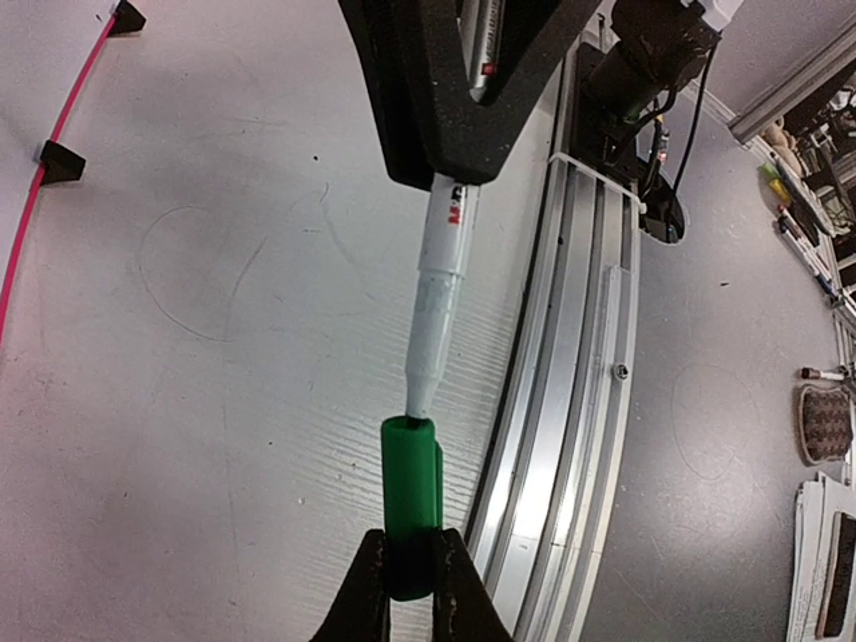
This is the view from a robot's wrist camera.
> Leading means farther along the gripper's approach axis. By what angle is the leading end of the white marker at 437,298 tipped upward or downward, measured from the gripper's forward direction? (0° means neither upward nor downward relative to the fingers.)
67° up
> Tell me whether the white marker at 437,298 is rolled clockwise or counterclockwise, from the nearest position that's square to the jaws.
CW
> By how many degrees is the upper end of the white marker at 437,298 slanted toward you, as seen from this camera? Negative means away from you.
1
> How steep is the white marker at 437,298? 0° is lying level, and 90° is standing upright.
25°
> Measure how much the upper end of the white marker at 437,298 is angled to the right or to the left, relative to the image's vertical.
11° right
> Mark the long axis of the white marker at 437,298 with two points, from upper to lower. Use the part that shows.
460,178 and 414,418
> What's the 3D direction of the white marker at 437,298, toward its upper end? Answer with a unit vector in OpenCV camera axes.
(0.19, -0.98, -0.06)
